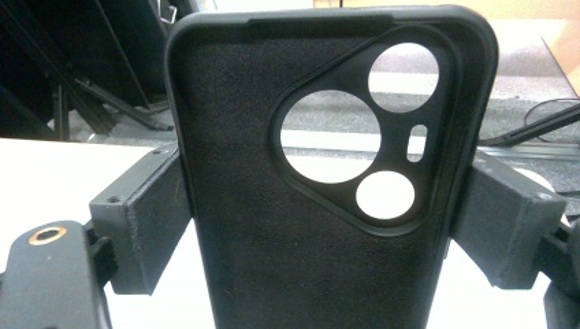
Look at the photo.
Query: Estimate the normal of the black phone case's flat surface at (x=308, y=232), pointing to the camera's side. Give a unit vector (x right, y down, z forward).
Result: [-0.07, 0.35, -0.94]
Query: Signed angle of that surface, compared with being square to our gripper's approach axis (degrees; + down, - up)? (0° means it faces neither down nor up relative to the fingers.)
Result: 2
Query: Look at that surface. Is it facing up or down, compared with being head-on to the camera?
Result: Down
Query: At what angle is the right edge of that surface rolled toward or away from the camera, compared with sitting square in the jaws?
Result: Toward the camera by 4 degrees
